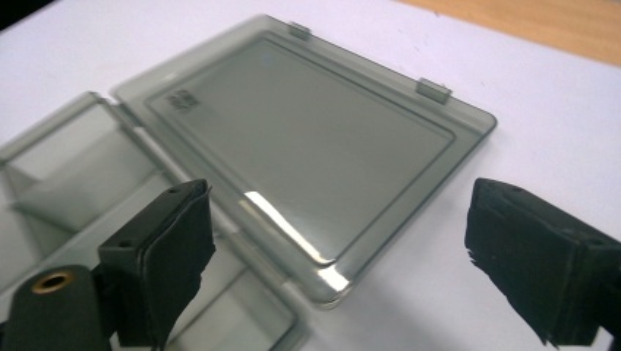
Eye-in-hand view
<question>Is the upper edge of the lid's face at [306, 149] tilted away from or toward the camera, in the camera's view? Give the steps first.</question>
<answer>Normal (right, down, forward): x=-0.18, y=-0.53, z=-0.83
Result: Away</answer>
